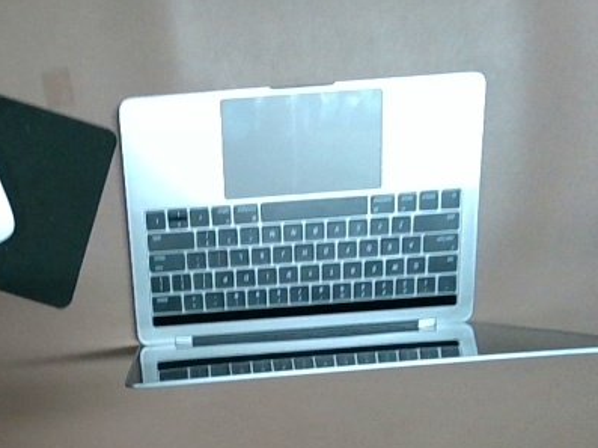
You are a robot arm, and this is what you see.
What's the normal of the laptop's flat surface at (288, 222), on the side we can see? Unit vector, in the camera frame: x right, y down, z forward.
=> x=0.25, y=0.07, z=-0.97
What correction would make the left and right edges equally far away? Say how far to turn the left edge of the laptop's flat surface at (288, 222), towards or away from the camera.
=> Turn it 14 degrees away from the camera
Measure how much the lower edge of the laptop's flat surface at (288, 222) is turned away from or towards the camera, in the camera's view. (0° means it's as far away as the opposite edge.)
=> 4 degrees away from the camera
